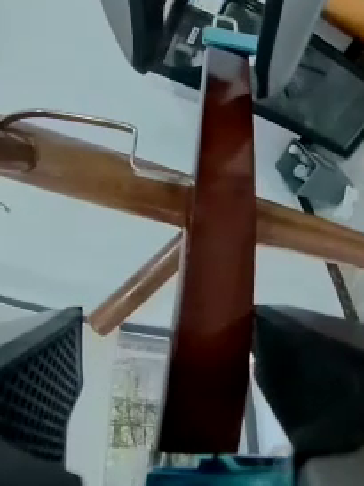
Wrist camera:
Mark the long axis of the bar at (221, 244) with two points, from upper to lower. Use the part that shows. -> (227, 48) and (195, 457)
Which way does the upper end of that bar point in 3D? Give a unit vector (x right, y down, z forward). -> (0.13, -0.93, 0.33)
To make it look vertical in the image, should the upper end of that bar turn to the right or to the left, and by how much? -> Turn it left by 5°.
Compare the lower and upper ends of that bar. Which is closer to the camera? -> Lower.
